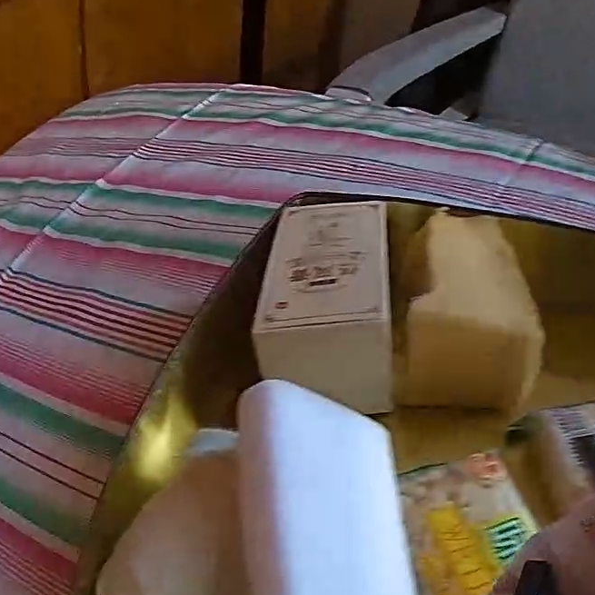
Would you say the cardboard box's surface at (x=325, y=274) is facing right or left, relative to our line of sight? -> Left
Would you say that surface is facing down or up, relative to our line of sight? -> Up
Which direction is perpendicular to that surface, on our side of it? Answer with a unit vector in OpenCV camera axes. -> (-0.13, -0.80, -0.58)
